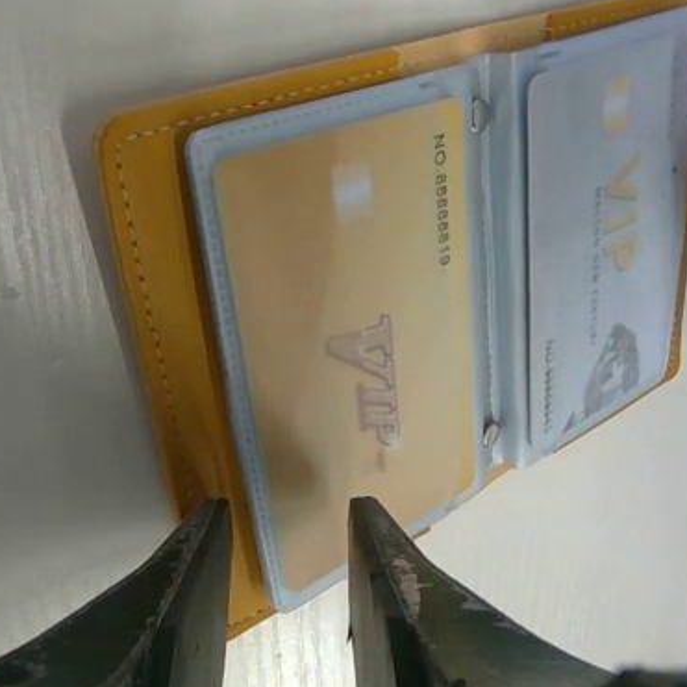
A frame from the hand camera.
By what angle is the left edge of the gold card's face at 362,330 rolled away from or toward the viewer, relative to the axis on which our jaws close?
35° toward
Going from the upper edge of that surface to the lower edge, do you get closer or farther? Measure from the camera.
farther
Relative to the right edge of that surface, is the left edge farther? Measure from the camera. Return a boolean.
false
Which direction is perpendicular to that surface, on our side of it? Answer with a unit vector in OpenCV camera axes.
[0.62, 0.24, -0.75]
